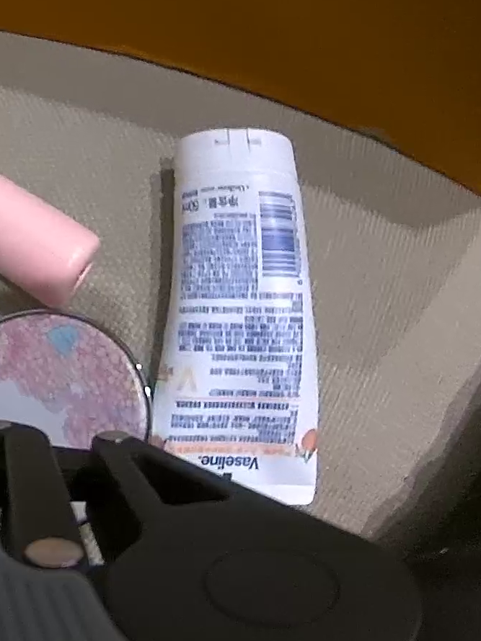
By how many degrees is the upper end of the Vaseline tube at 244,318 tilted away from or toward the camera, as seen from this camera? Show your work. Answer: Ends: upper 227,127; lower 232,509
Axis, lower to upper (right, down, forward): x=-0.02, y=-1.00, z=0.06
Result: 4° away from the camera
